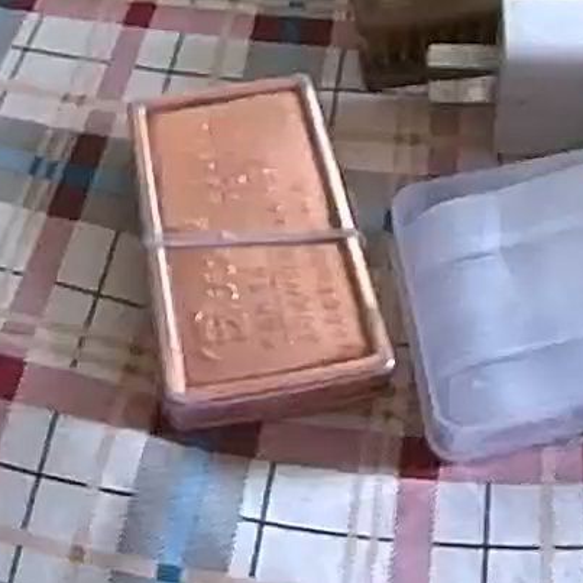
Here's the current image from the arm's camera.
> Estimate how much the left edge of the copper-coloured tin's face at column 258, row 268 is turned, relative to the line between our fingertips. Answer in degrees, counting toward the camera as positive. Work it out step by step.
Normal (right, down, forward): x=0.00, y=-0.44, z=-0.90
Line between the fingertips: x=1.00, y=0.00, z=0.03
Result: -2
